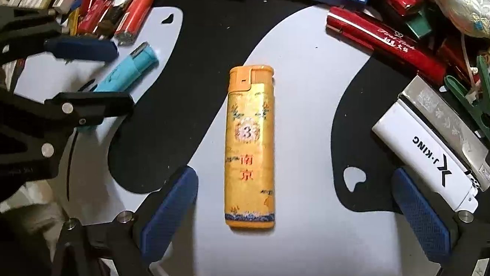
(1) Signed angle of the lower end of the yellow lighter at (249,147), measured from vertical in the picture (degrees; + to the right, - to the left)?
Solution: 1
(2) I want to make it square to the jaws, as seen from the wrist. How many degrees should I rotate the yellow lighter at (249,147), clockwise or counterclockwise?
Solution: turn it 4° clockwise
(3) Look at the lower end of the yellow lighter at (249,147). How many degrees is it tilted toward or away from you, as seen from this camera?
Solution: 9° toward me
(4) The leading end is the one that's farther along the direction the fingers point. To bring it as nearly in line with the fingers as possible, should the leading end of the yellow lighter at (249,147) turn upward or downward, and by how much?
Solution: turn it 56° downward
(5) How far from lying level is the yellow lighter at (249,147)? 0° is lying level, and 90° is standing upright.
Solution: 3°
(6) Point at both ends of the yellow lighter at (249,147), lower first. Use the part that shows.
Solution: (253,228) and (250,64)
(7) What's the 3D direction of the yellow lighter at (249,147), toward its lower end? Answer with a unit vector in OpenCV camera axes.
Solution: x=0.00, y=0.98, z=-0.18
